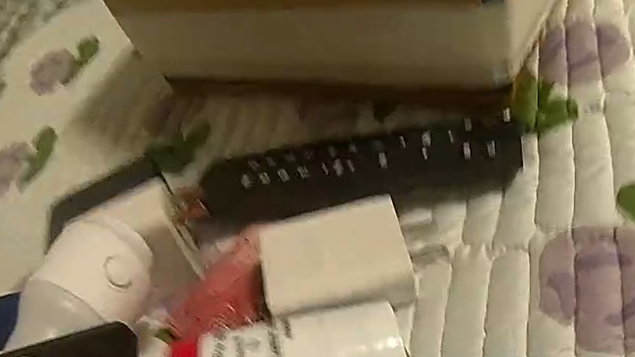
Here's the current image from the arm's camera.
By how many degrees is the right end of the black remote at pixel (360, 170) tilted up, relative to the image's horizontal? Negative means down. 9
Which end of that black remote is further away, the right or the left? left
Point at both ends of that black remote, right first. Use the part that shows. (522, 148) and (201, 201)
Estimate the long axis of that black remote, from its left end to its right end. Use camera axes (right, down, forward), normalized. [0.93, -0.15, -0.32]
